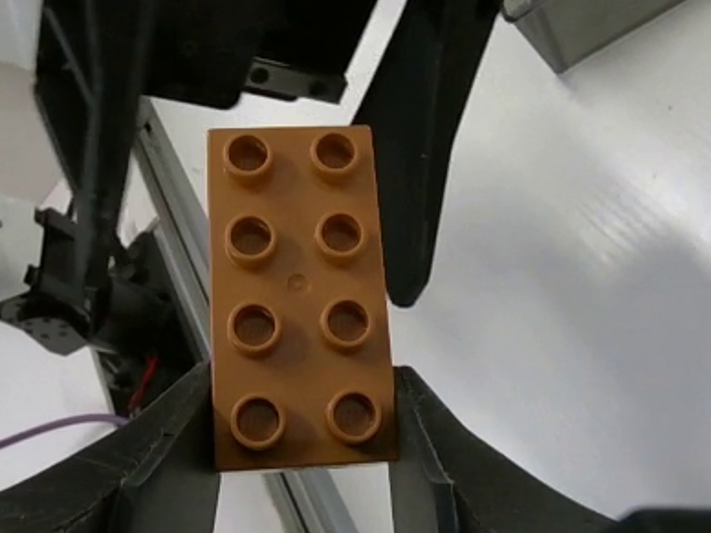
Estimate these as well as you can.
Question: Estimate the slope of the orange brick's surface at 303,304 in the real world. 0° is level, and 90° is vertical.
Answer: 41°

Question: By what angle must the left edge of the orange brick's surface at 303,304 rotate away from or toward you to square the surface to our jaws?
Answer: Turn it away from me by 2°

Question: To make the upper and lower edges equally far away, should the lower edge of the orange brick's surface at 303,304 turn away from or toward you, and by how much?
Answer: Turn it away from me by 15°

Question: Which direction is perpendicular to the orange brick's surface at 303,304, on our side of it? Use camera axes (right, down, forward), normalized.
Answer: [0.05, -0.31, -0.95]

